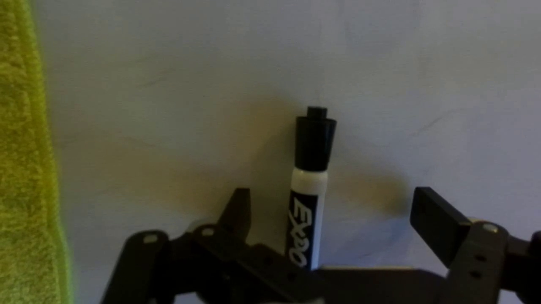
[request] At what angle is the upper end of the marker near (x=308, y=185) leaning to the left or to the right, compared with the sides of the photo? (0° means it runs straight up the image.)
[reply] to the right by 5°
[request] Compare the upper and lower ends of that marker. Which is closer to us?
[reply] the upper end
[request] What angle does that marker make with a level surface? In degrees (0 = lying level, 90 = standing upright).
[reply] 2°
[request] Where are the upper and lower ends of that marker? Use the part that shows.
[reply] (x=316, y=106) and (x=301, y=268)
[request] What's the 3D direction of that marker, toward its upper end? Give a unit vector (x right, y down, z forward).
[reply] [0.06, -0.98, -0.21]
